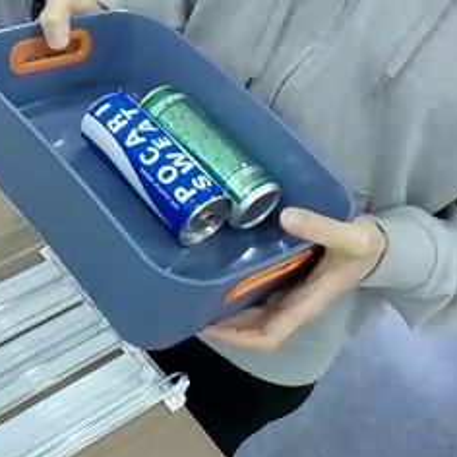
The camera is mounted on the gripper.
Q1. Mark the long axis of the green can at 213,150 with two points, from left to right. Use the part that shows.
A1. 151,90 and 273,212

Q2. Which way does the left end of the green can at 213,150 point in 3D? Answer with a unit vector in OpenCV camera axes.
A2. (-0.65, -0.72, 0.26)

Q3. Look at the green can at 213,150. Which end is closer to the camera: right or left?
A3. The right end

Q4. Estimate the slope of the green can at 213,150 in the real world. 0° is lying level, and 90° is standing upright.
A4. 4°

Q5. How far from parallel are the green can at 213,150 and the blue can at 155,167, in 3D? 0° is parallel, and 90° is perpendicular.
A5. 3°

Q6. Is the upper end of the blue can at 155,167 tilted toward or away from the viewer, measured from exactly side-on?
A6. Away from the viewer

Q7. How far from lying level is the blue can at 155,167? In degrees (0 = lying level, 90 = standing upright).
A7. 2°

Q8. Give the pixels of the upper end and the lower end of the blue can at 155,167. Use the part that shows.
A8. 92,104 and 216,231

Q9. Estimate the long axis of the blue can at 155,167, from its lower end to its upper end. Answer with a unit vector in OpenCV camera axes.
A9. (-0.63, -0.70, 0.32)

